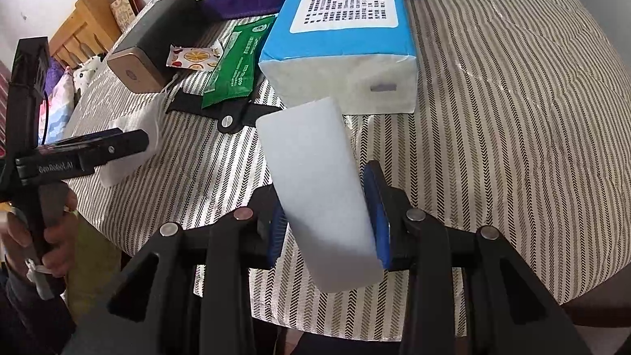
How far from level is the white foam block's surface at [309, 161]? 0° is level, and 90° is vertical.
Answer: 25°.
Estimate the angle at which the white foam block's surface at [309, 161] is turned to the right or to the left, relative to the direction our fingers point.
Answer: To the left by 3°.
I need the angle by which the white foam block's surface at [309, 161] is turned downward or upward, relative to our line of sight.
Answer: Downward by 2°.
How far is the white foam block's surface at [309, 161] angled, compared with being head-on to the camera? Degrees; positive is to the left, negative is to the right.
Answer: 8
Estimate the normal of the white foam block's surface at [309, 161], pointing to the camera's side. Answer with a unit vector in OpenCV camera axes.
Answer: [-0.11, 0.09, -0.99]
